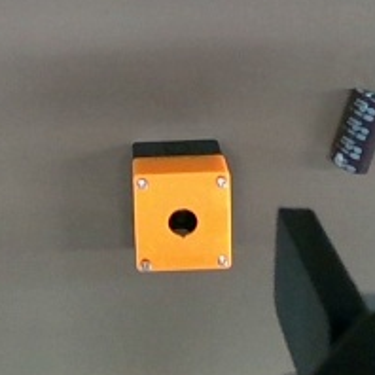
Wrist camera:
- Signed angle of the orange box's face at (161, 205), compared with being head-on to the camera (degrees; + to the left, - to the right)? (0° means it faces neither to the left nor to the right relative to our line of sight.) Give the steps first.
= Normal (right, down, forward): x=0.08, y=0.43, z=-0.90
Result: -3
